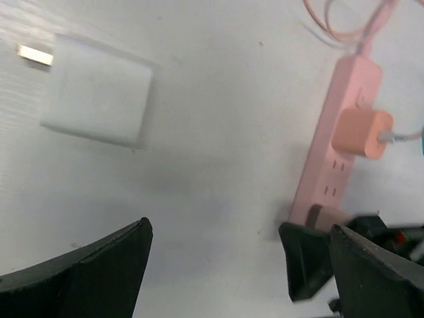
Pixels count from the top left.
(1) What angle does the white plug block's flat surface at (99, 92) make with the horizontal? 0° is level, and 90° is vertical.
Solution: 2°
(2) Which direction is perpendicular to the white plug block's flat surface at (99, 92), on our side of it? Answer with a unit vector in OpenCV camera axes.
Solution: [0.44, 0.16, -0.89]
